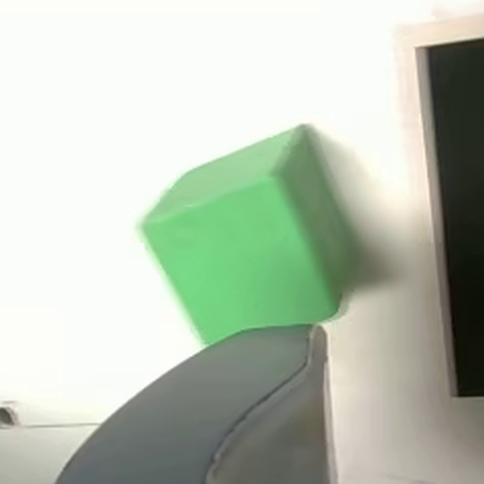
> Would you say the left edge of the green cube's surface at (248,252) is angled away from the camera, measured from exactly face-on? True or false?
true
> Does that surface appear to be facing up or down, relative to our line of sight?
down
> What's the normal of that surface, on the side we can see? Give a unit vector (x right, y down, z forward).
x=-0.22, y=0.38, z=-0.90
